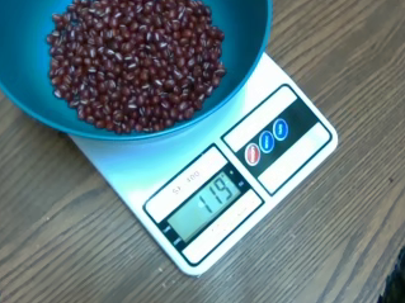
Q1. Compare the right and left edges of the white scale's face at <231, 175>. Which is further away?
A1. The right edge.

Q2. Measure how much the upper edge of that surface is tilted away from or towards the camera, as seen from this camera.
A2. Away from the camera by 6°.

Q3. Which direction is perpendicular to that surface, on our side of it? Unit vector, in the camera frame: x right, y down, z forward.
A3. (0.12, -0.16, -0.98)

